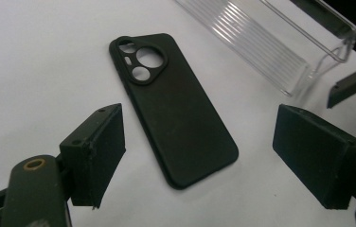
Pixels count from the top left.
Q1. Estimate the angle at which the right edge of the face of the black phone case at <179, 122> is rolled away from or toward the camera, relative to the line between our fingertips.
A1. 17° away

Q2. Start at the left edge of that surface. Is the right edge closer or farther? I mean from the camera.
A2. farther

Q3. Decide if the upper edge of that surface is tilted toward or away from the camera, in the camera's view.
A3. away

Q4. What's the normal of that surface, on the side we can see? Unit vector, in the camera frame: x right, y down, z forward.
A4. (0.30, -0.43, -0.85)

